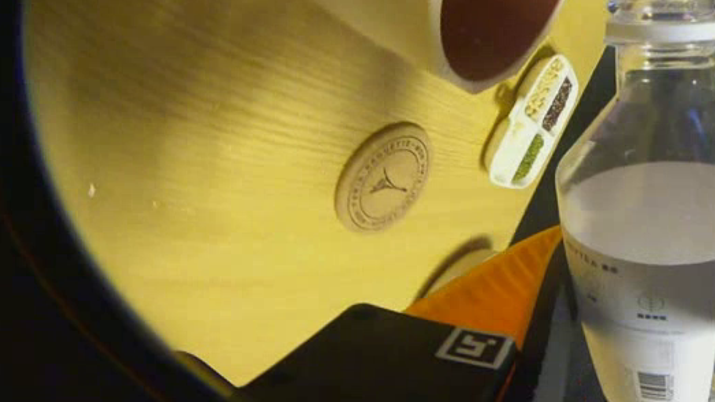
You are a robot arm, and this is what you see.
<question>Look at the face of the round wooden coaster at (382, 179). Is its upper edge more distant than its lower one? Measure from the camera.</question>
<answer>No</answer>
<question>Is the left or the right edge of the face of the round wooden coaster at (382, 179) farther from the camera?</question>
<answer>The right edge</answer>
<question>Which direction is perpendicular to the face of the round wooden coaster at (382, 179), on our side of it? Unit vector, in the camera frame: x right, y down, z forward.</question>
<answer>(0.68, 0.45, -0.57)</answer>
